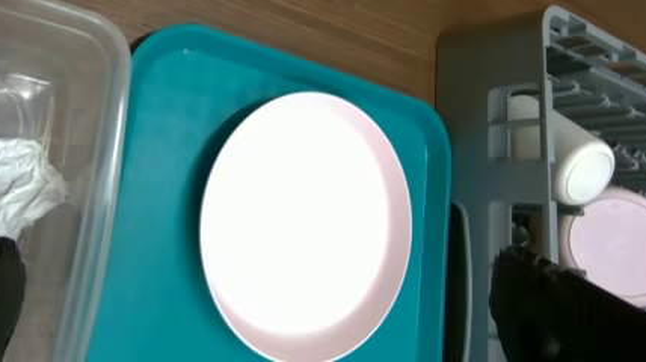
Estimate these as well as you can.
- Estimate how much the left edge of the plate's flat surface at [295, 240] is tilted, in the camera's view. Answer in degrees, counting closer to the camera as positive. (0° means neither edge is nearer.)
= 35
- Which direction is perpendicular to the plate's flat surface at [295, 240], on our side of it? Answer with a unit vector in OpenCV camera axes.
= [0.61, 0.00, -0.79]
